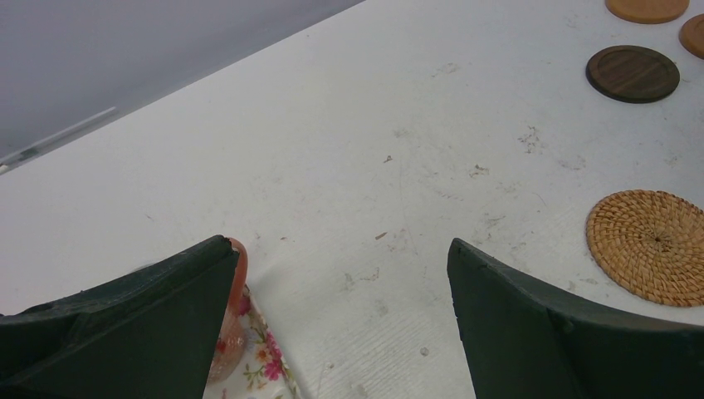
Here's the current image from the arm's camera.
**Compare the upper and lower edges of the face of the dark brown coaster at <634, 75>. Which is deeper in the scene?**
upper

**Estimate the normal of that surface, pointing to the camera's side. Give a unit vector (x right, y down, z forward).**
[-0.13, -0.51, -0.85]

